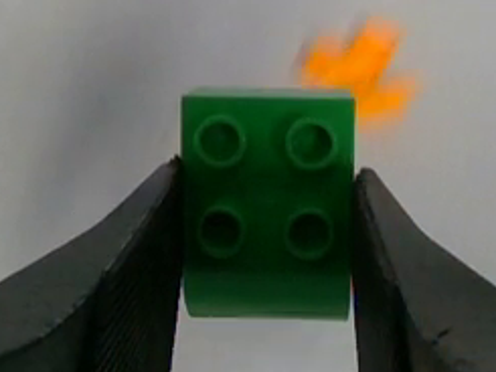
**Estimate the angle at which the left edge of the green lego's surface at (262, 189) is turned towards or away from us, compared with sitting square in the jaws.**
Away by 3 degrees.

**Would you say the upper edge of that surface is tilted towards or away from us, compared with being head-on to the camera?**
Towards.

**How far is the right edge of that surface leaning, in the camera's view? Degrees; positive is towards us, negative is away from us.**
6

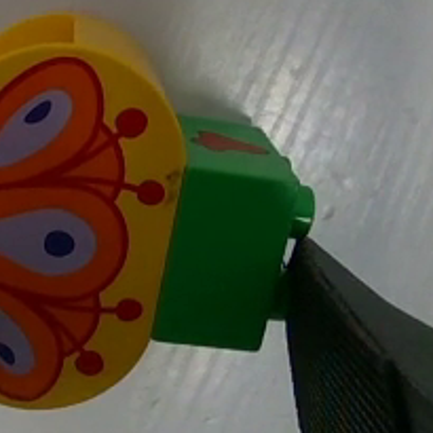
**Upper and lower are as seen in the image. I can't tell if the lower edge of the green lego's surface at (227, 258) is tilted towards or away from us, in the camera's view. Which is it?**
Away.

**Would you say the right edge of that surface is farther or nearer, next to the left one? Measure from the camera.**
Farther.

